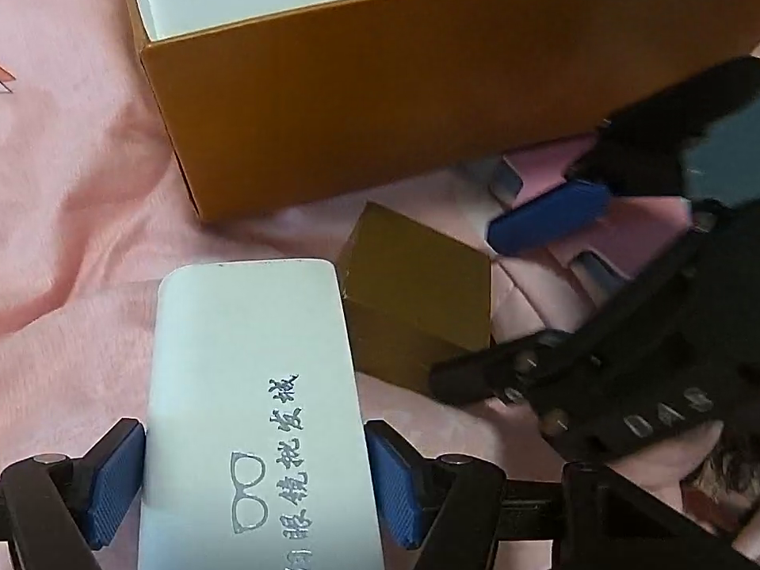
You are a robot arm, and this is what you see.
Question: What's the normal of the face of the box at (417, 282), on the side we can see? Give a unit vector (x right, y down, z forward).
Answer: (0.30, -0.52, -0.80)

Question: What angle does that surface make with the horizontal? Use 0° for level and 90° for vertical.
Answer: 19 degrees

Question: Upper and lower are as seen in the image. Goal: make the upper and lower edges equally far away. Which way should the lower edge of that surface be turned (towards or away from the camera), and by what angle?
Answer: turn it away from the camera by 34 degrees

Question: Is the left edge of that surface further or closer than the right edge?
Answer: closer

